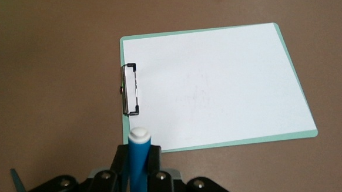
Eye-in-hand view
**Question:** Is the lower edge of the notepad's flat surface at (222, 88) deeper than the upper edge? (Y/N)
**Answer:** N

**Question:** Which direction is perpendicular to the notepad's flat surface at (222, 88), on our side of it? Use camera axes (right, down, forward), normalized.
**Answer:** (0.04, -0.33, -0.94)

